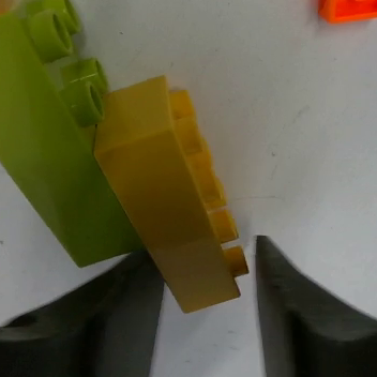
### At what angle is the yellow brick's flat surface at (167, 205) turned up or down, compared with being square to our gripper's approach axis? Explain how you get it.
Normal (right, down, forward): (0.08, 0.57, -0.82)
Fingers: (0.06, -0.76, 0.64)
Result: 15 degrees up

